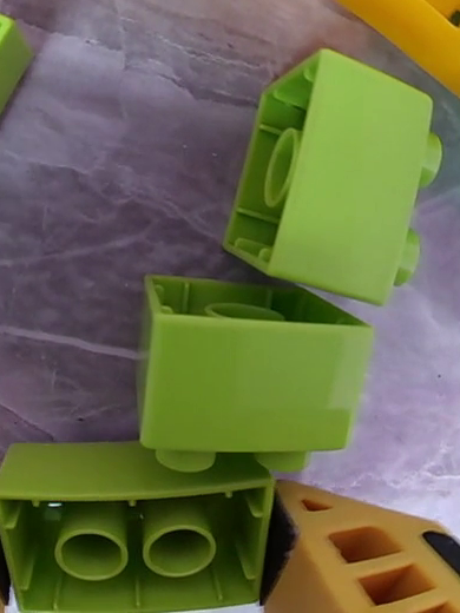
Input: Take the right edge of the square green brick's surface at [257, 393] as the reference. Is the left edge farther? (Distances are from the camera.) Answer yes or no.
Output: no
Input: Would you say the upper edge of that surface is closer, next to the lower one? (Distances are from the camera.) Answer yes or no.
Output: yes
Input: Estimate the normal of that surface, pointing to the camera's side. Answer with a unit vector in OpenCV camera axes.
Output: x=0.20, y=0.23, z=-0.95
